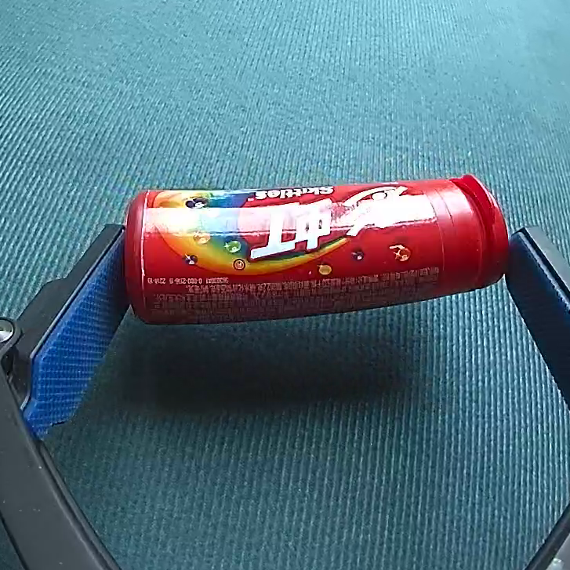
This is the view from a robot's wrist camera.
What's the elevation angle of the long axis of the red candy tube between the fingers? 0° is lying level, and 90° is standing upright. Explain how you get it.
Ends: left (124, 261); right (506, 227)
Axis, right to left (right, down, forward): x=-0.99, y=0.09, z=-0.12
Up: x=0.18, y=-0.38, z=-0.91
Result: 6°

